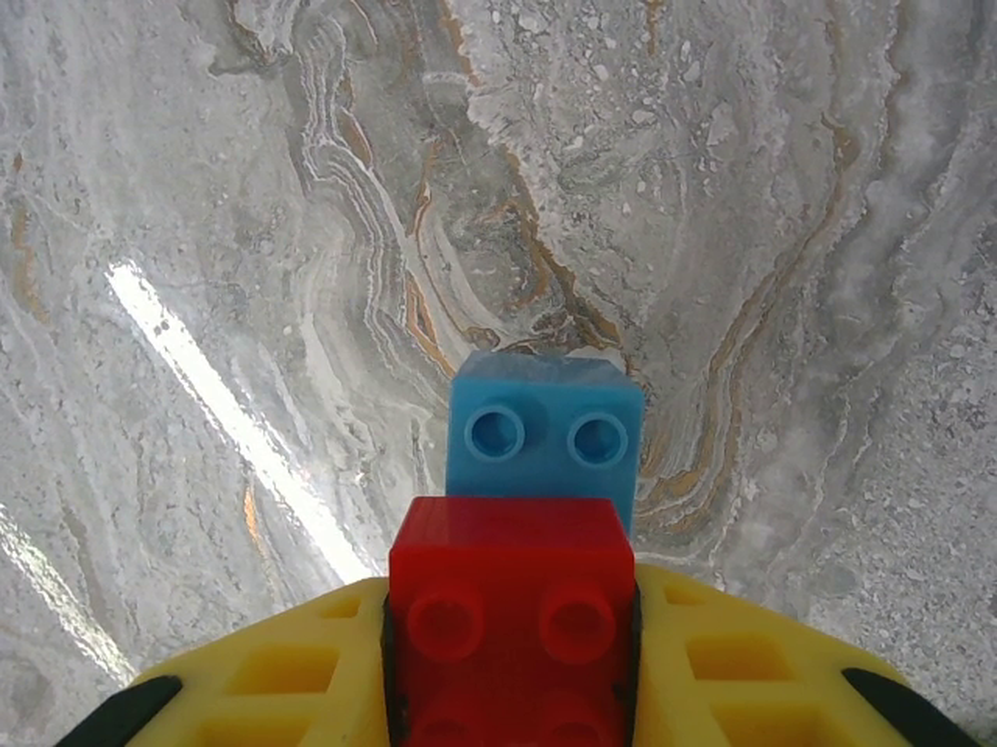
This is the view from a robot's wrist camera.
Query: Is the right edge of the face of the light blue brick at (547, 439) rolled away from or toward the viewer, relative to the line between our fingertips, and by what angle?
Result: 1° toward the viewer
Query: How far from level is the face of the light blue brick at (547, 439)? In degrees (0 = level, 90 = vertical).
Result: 8°
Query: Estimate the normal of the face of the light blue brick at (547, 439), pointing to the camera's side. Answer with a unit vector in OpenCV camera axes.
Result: [-0.03, 0.02, -1.00]
